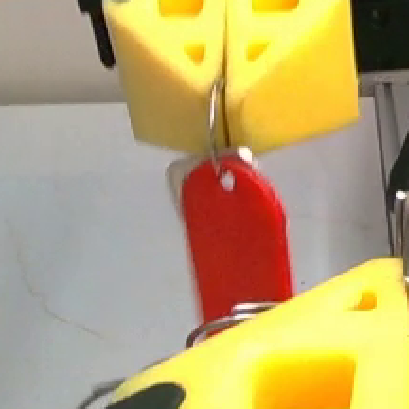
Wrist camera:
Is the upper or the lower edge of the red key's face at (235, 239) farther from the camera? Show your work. Normal (right, down, forward): [-0.49, 0.45, -0.75]
Result: The lower edge.
